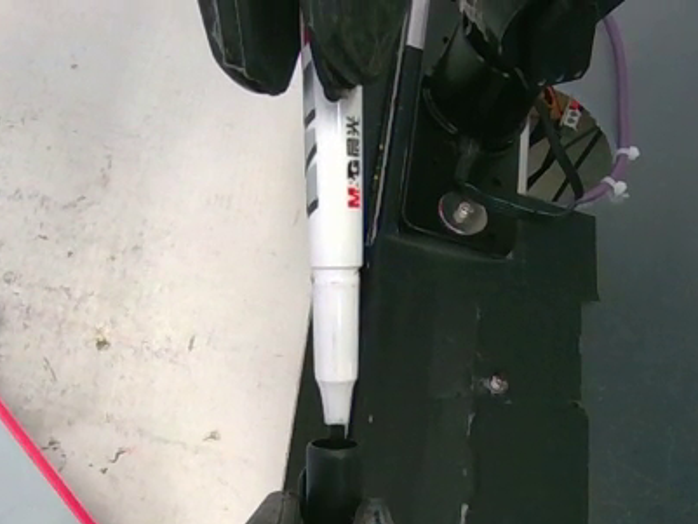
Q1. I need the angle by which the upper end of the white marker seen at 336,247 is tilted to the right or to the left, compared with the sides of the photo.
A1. to the left by 1 deg

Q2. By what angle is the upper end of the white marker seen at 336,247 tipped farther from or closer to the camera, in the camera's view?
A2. closer to the camera by 3 deg

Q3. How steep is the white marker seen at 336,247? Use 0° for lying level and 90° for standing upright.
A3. 36 deg

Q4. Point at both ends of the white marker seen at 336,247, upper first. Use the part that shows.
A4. 334,45 and 338,429

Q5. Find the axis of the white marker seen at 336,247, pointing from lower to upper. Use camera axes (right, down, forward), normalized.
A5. (0.00, -1.00, -0.07)

